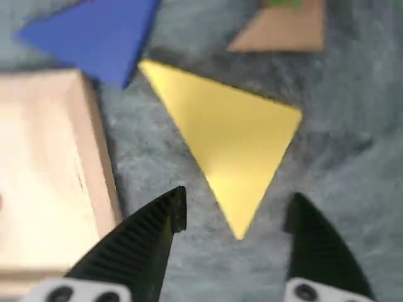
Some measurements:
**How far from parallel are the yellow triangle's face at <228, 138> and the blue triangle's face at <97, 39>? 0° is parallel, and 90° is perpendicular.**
2°

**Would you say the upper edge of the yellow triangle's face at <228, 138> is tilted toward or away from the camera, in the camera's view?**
toward

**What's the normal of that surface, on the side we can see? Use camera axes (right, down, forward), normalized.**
(-0.08, 0.35, -0.93)

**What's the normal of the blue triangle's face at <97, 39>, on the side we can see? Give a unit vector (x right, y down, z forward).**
(-0.06, 0.33, -0.94)

